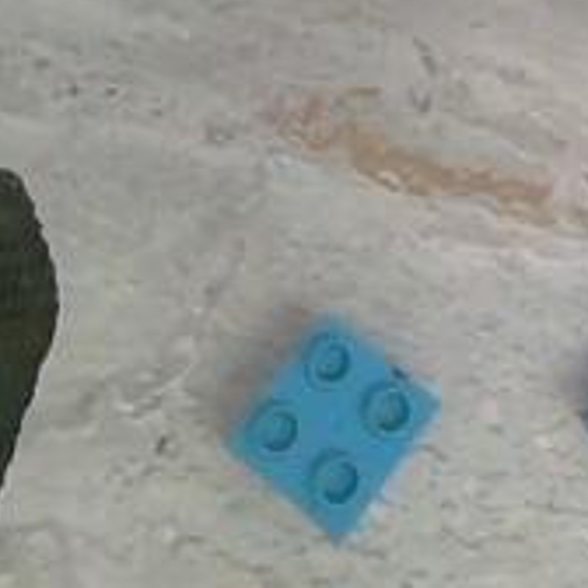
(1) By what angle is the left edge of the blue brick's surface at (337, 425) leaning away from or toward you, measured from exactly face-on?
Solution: Toward by 2 degrees
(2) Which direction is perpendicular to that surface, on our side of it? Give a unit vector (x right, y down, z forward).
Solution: [0.01, -0.13, -0.99]
